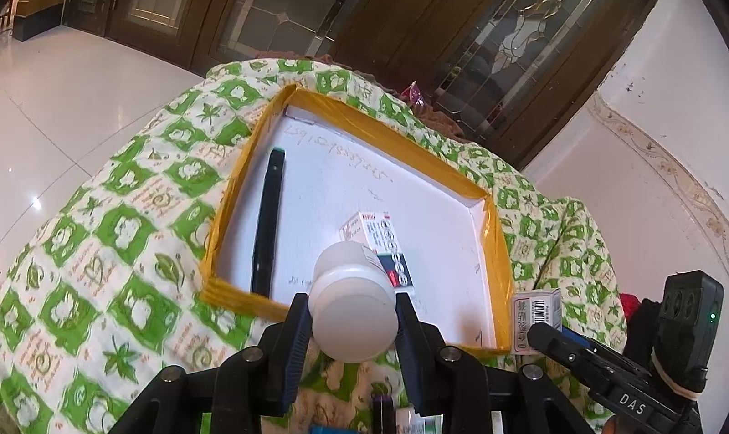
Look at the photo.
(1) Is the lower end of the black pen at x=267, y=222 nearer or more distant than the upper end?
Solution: nearer
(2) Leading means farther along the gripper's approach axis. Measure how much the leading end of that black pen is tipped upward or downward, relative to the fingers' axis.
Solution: upward by 46 degrees
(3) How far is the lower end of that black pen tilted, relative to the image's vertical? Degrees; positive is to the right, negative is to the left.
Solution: -6
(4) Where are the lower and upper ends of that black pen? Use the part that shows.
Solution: x=261, y=297 and x=277, y=148
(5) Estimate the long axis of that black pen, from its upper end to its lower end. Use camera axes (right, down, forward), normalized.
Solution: x=0.07, y=0.85, z=-0.52
